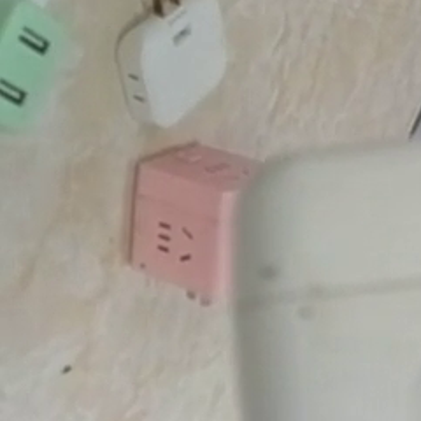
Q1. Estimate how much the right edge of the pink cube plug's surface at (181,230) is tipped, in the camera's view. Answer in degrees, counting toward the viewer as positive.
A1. 38

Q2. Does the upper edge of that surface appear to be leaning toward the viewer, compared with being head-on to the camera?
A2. yes

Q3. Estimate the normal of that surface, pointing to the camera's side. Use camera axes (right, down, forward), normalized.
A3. x=-0.58, y=0.23, z=-0.78

